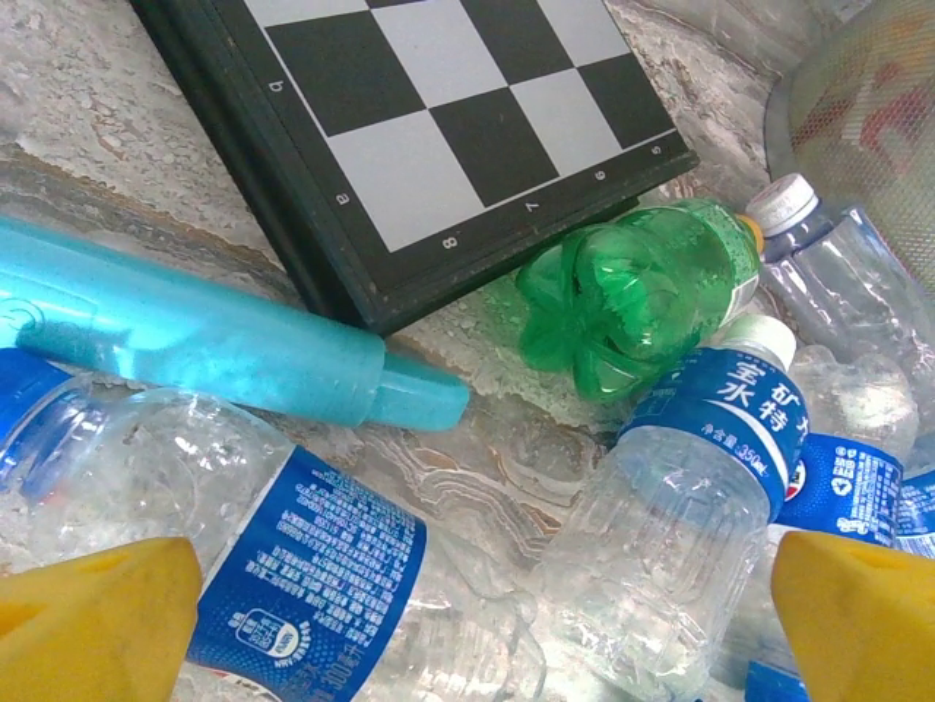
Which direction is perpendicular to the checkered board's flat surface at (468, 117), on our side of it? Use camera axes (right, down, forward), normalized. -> [0.44, -0.25, -0.86]
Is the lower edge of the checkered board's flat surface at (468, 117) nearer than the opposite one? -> yes
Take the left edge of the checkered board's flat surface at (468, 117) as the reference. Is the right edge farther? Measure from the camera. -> yes
